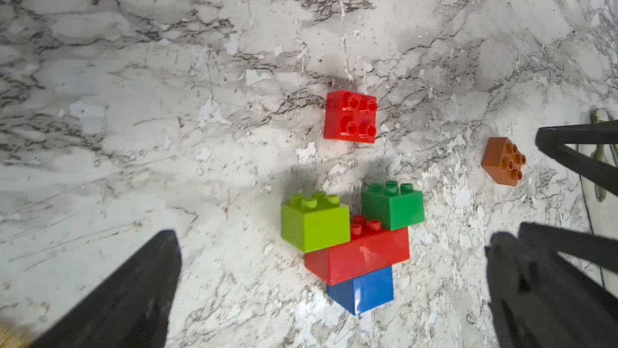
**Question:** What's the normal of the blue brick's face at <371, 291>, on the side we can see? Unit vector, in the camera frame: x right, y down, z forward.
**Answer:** [0.48, 0.19, -0.86]

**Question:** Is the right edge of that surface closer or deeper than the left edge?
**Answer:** Deeper

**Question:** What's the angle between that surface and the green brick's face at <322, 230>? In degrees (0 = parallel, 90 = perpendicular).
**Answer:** 6 deg

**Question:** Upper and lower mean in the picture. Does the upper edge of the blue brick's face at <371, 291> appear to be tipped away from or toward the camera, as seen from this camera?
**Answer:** Toward

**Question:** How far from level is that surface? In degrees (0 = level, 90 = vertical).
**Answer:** 5 deg

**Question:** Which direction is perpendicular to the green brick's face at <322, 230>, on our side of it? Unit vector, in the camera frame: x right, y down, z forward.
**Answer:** [0.45, 0.09, -0.89]

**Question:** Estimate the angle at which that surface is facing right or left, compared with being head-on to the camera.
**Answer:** Right by 30 deg

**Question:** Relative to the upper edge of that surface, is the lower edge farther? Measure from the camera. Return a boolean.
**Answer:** True

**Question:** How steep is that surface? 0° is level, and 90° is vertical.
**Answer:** 2 deg

